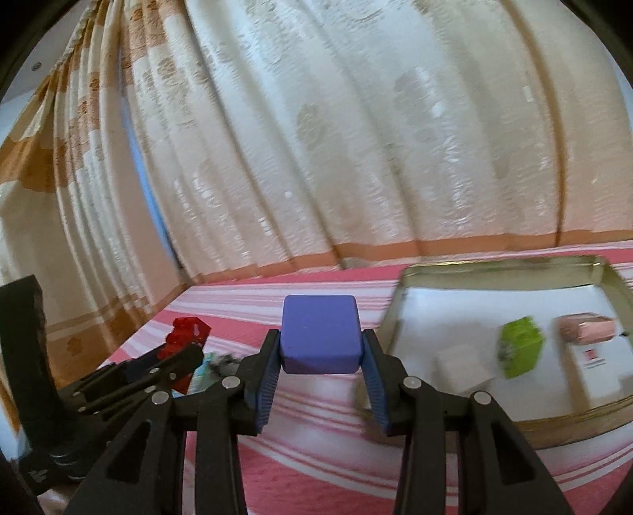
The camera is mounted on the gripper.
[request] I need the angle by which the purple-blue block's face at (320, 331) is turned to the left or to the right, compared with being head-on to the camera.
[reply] 4 deg to the left
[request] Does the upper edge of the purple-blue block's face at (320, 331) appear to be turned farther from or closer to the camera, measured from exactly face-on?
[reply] Farther from the camera
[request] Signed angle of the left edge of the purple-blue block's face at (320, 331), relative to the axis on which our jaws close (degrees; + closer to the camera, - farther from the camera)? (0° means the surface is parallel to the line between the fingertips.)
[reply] -4
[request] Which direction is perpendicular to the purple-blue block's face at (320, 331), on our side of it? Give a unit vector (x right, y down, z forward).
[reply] [-0.08, -0.73, -0.68]
